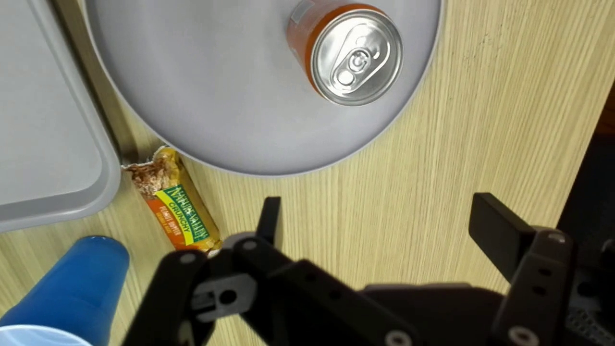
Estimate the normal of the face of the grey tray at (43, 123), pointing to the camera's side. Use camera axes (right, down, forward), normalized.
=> [0.13, 0.50, -0.85]
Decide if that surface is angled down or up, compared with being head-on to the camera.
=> Down
